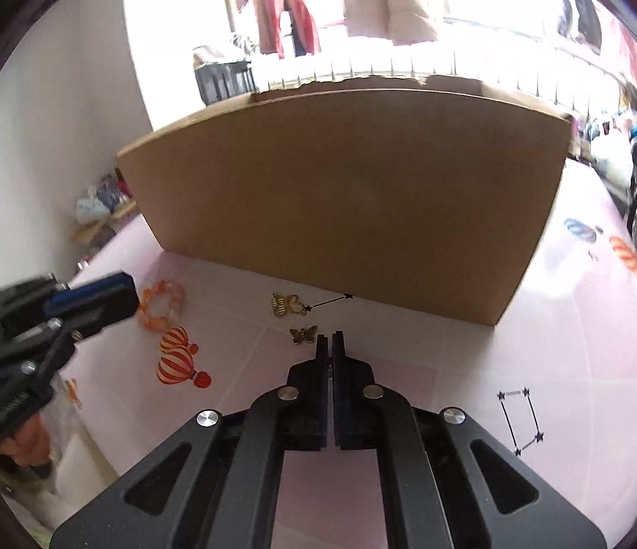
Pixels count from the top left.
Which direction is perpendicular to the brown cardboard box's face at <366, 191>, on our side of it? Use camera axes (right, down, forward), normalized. [-0.40, 0.73, -0.56]
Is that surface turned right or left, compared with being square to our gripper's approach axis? left
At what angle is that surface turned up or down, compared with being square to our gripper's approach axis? 38 degrees down
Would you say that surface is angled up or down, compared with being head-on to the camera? down
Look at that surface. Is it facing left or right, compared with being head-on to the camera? left
